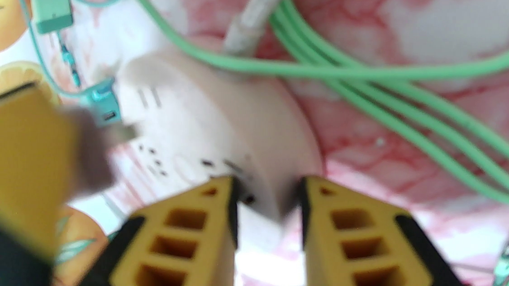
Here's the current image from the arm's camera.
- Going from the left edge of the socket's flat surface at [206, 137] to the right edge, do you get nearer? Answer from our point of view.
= Yes.
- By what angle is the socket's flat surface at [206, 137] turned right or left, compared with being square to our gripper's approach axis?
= 35° left.
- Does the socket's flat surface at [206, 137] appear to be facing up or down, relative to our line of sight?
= Down.
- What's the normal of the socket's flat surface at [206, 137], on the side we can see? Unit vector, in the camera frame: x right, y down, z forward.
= [-0.60, 0.48, -0.64]
